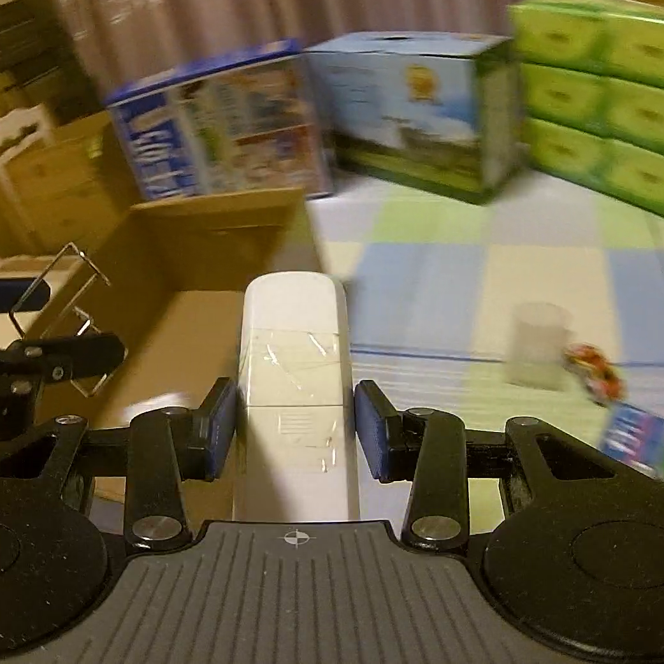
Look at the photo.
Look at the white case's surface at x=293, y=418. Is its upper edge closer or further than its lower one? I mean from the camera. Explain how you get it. Normal (right, down, forward): x=0.02, y=-0.51, z=-0.86
Result: further
